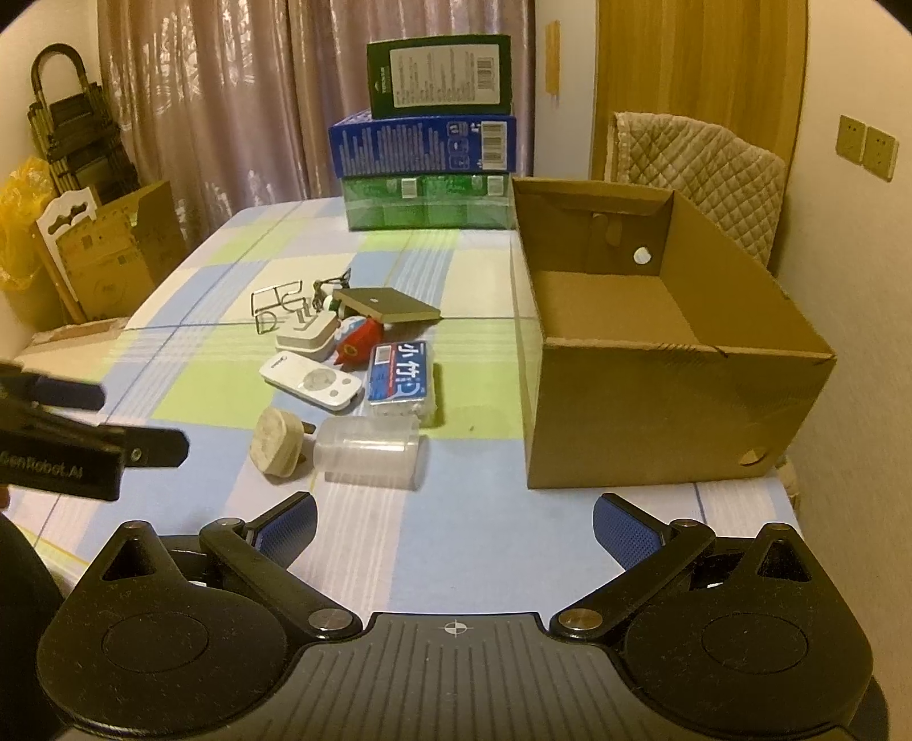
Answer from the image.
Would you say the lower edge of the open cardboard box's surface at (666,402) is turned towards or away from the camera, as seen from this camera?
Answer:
Away.
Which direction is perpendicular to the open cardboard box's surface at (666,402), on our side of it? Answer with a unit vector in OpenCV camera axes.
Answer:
(-0.07, 0.63, -0.77)
